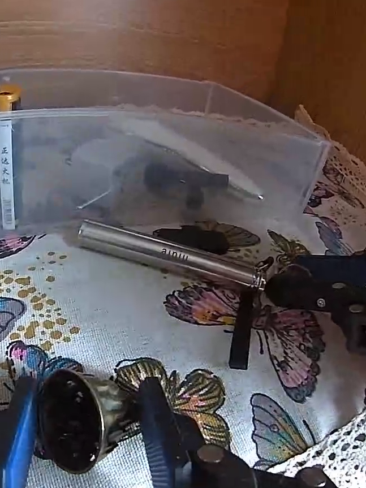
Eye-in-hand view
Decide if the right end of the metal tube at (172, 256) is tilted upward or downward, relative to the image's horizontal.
downward
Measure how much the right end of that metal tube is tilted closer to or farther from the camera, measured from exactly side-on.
farther from the camera by 2°
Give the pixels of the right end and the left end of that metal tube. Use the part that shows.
(264, 284) and (78, 232)
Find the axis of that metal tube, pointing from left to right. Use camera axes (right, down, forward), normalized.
[0.96, 0.26, 0.06]
